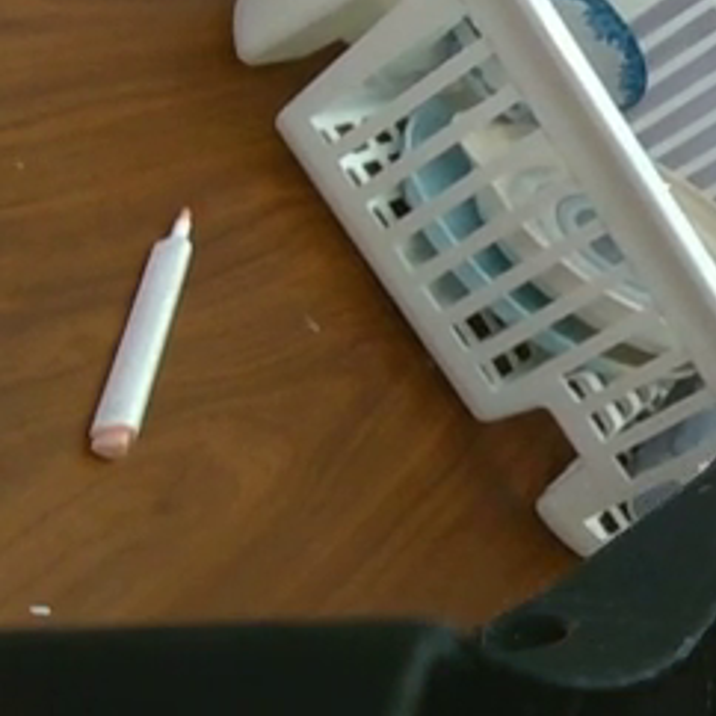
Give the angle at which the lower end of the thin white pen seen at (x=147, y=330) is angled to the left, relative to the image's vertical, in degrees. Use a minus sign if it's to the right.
17
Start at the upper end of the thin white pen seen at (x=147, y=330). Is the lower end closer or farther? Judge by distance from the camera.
Closer.
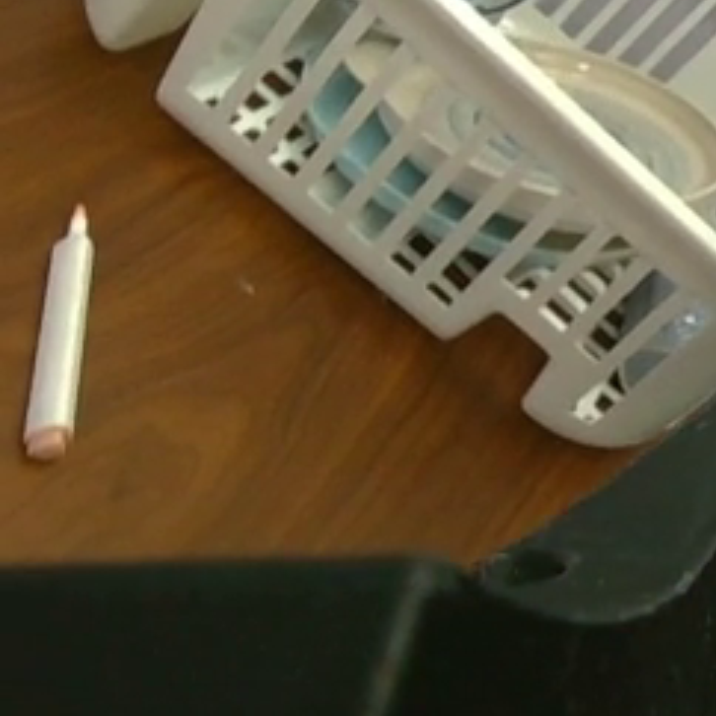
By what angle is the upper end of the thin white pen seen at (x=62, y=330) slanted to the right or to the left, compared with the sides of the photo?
7 deg to the right.
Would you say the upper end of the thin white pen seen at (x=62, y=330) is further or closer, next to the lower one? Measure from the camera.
Further.
